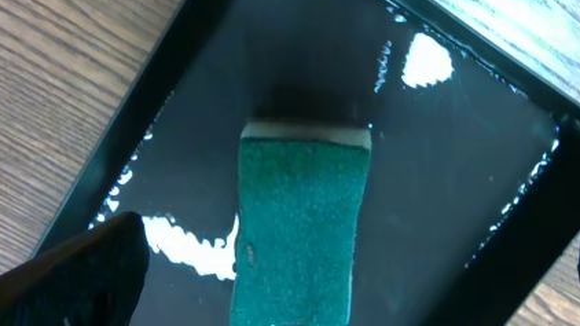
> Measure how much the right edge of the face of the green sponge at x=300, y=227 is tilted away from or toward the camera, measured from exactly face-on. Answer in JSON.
{"direction": "toward", "degrees": 6}
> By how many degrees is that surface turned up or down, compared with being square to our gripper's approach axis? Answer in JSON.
{"direction": "up", "degrees": 18}
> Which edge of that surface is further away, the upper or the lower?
lower
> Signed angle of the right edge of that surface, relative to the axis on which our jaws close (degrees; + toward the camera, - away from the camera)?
-2
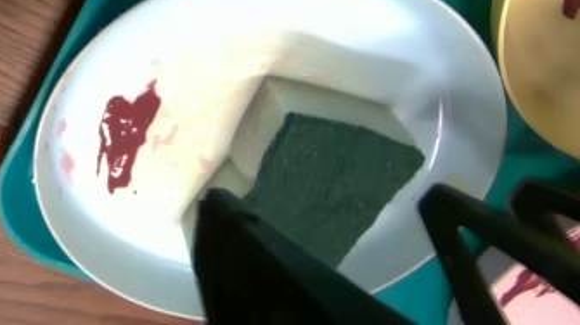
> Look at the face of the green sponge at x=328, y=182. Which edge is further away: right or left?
right
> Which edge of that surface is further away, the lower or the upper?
lower
